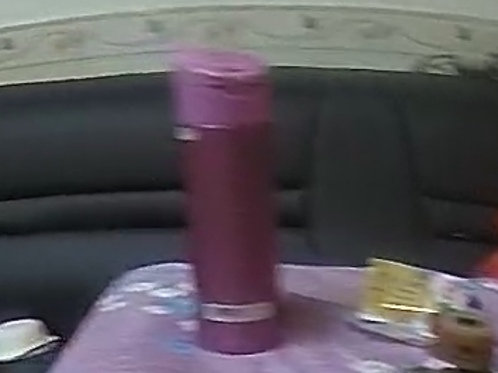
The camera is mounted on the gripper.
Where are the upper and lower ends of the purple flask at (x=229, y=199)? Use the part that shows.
(x=215, y=48) and (x=239, y=352)
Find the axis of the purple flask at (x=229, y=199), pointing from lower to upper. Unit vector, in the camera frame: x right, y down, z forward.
(-0.04, -0.98, -0.20)
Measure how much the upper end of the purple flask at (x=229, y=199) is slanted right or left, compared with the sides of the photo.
5 degrees left.
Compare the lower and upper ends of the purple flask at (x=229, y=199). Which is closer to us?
Upper.
